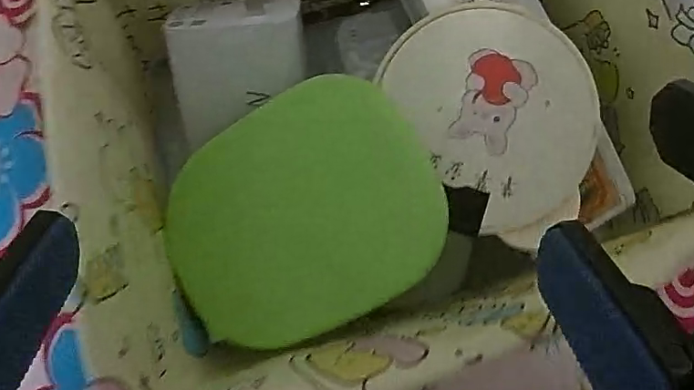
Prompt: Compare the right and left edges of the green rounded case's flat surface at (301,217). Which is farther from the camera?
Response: The left edge.

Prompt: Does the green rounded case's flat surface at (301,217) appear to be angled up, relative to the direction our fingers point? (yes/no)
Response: Yes.

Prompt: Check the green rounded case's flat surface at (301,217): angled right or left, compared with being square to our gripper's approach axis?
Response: Left.

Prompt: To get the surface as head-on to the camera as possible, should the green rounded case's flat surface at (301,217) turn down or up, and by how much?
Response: Turn it down by 1°.

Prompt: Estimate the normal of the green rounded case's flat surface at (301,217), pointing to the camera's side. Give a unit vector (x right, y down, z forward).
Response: (-0.29, -0.06, -0.95)

